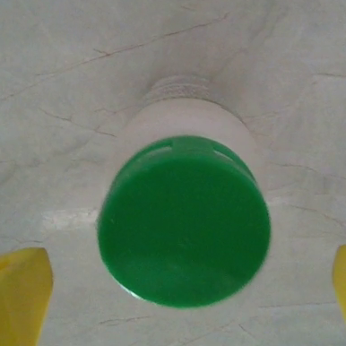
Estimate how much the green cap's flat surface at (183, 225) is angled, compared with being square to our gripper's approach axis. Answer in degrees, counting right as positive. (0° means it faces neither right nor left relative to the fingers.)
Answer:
1
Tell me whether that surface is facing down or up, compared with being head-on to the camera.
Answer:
Down
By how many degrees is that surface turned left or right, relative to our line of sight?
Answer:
0°
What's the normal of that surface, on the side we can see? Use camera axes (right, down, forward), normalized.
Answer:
(-0.03, 0.32, -0.95)
